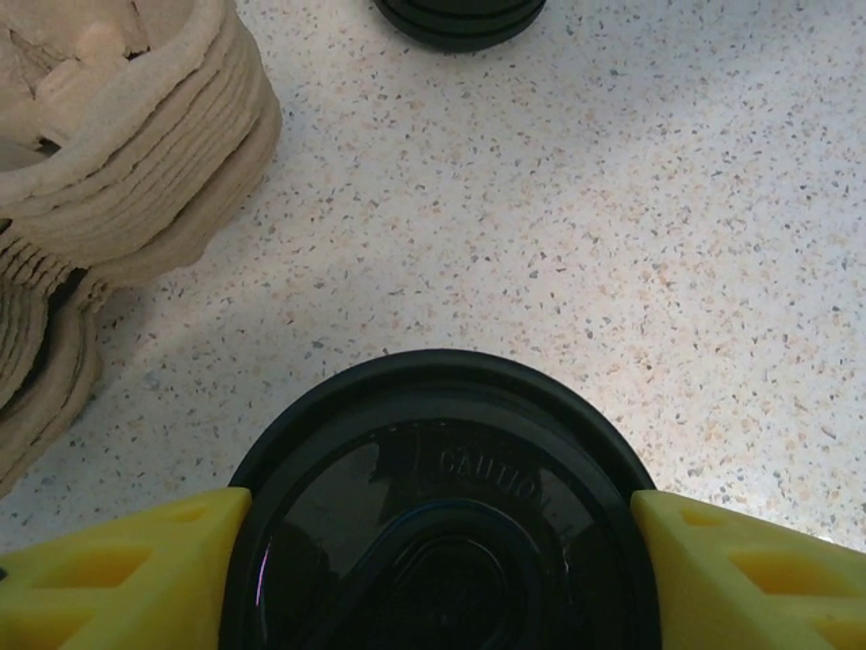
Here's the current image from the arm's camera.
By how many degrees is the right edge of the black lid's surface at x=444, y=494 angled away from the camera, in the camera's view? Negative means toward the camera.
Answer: 0
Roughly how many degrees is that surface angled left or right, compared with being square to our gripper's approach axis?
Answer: 0 degrees
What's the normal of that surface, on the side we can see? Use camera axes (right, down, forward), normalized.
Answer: x=-0.02, y=-0.19, z=-0.98
